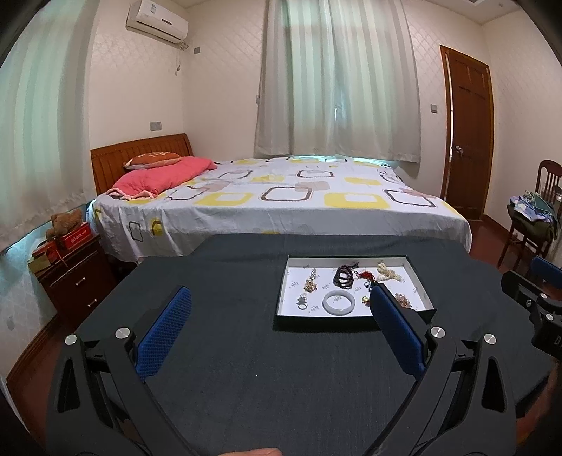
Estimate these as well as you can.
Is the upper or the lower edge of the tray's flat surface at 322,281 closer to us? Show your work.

Normal (right, down, forward): [-0.05, -0.90, -0.44]
Result: the lower edge

